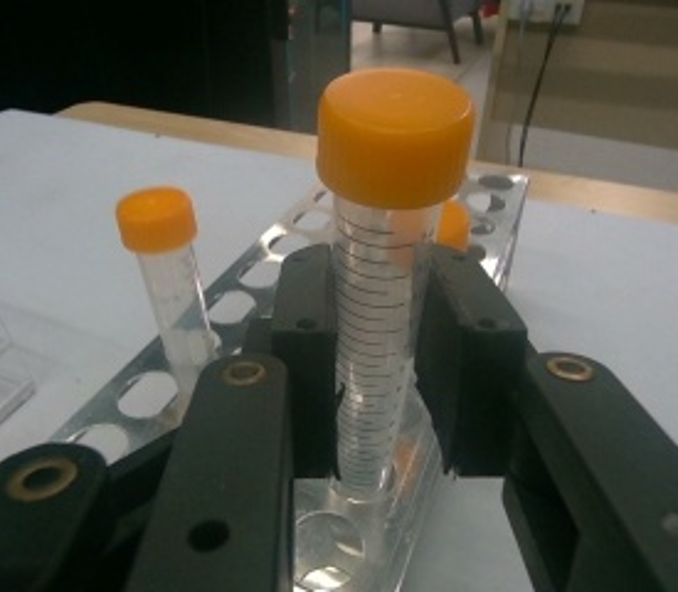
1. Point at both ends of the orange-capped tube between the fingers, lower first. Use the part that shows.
(x=363, y=500) and (x=395, y=69)
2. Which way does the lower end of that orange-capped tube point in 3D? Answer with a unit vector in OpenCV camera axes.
x=0.00, y=0.70, z=0.71
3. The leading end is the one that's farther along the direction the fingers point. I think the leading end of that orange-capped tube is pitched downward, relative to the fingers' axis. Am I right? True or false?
true
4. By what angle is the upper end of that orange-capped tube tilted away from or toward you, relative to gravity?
7 degrees toward
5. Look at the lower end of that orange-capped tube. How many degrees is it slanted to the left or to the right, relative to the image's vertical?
4 degrees left
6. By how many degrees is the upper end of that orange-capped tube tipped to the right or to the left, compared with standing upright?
1 degree right
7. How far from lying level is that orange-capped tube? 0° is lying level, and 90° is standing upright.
83 degrees
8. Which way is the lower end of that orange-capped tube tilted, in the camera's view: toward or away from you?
away
